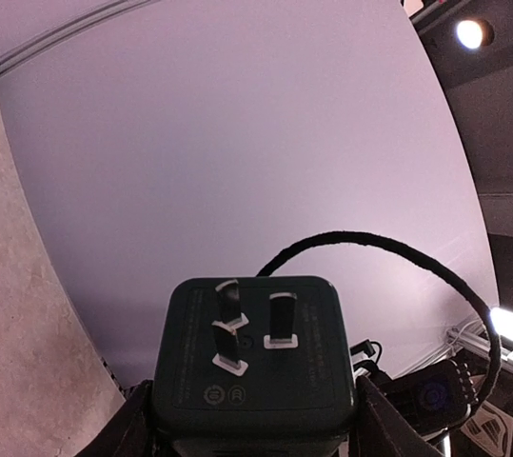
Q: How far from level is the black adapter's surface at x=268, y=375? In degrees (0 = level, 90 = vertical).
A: 80°
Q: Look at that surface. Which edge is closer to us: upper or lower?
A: Lower
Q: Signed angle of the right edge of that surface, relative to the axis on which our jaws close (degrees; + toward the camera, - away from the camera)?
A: 0
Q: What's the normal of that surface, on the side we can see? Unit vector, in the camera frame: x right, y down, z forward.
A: [-0.01, -0.72, -0.70]
